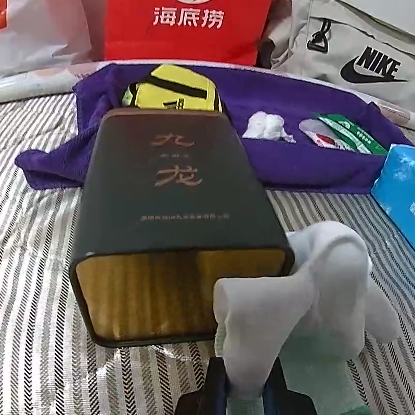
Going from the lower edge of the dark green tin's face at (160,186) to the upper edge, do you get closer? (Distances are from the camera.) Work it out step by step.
Normal (right, down, forward): x=0.12, y=-0.77, z=-0.63
Result: No

